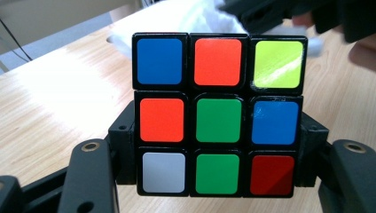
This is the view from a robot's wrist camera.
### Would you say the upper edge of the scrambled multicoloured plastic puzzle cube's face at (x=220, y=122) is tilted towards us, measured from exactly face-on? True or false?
True.

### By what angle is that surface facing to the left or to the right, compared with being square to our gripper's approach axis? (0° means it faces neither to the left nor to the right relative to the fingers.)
Left by 3°.

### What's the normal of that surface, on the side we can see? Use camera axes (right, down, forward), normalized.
[-0.06, 0.19, -0.98]

